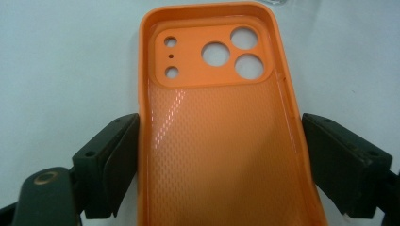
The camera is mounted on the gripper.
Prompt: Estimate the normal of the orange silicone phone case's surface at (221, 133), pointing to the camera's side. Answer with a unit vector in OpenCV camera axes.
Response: [0.00, -0.30, -0.96]

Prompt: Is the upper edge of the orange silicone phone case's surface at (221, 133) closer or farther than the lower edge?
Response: farther

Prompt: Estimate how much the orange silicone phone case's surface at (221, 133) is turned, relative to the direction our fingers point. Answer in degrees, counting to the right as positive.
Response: 0

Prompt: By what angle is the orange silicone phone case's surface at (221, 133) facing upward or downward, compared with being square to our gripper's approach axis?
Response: 35 degrees upward

